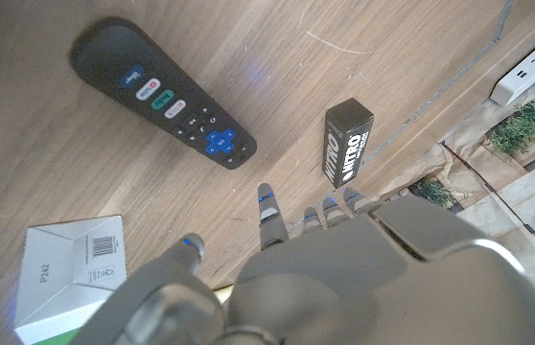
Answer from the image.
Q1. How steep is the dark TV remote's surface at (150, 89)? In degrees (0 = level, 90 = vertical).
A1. 5°

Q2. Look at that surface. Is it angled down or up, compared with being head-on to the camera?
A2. down

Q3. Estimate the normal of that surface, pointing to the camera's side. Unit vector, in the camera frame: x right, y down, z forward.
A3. x=0.35, y=0.70, z=-0.63

